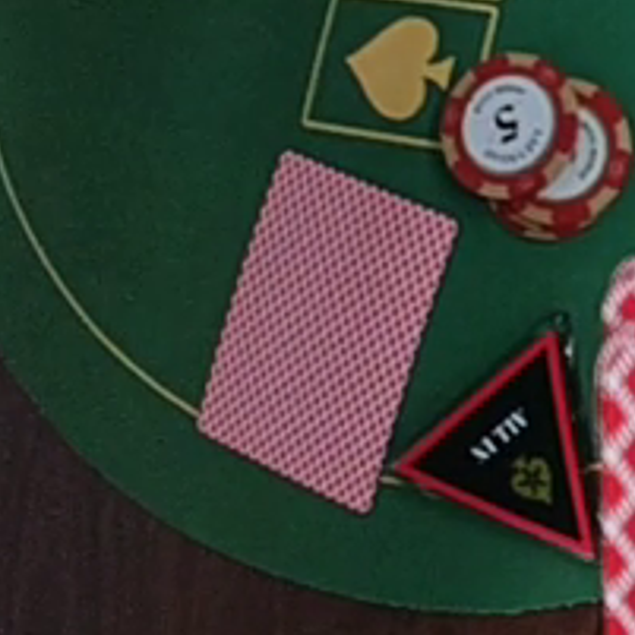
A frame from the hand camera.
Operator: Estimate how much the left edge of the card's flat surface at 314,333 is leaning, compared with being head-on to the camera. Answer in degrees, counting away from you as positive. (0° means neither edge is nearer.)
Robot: 28
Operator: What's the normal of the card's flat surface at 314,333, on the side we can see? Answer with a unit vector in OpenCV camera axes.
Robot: x=-0.47, y=-0.03, z=-0.88
